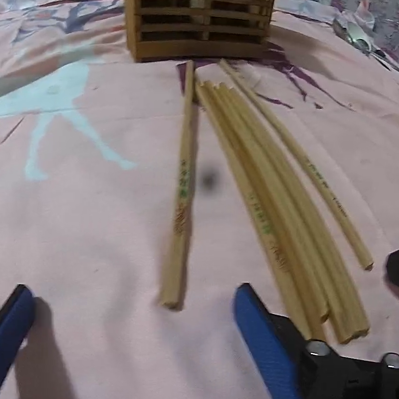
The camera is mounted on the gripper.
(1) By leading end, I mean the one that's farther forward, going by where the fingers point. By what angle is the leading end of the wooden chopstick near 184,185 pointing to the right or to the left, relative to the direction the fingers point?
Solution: right by 12 degrees
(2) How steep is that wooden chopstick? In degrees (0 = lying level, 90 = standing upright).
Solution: 0 degrees
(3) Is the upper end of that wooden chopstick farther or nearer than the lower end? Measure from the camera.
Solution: farther
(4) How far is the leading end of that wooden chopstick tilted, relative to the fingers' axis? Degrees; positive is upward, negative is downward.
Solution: 37
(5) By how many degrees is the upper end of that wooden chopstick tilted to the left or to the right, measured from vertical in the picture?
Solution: right by 4 degrees
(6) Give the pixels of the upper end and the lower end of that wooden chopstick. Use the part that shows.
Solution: 191,60 and 172,309
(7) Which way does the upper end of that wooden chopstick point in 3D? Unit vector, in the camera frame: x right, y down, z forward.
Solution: (0.03, -0.76, 0.65)
